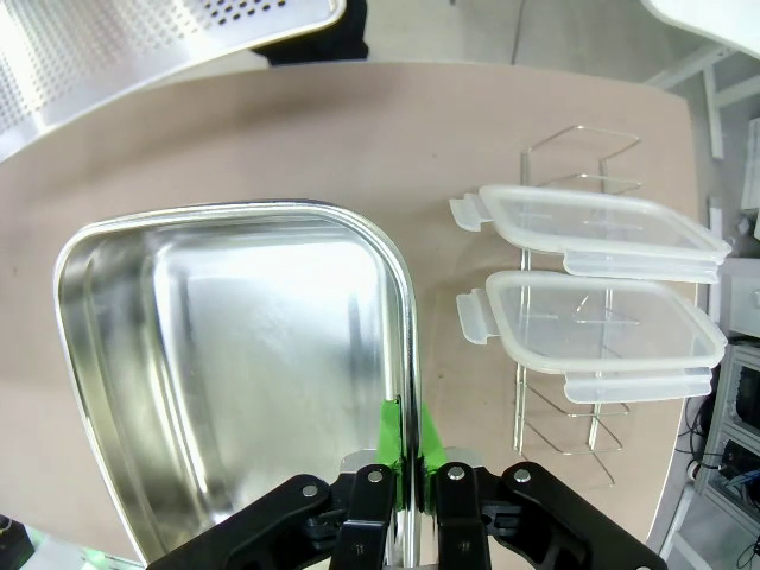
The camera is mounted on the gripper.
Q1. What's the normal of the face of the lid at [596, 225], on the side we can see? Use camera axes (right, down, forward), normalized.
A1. (0.02, -0.89, -0.45)

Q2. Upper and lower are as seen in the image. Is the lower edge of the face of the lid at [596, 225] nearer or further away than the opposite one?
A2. nearer

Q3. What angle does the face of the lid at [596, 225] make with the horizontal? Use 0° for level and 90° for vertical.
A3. 68°

